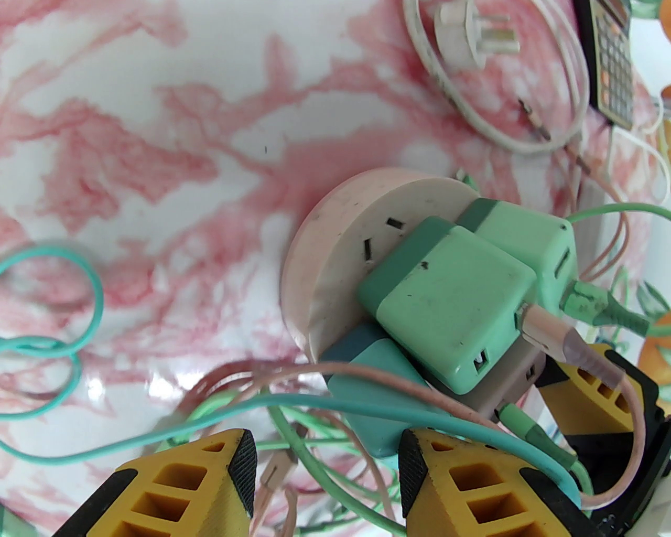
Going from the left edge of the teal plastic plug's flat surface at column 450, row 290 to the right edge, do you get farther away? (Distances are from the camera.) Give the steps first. Normal (right, down, forward): [-0.39, -0.56, -0.73]
Result: no
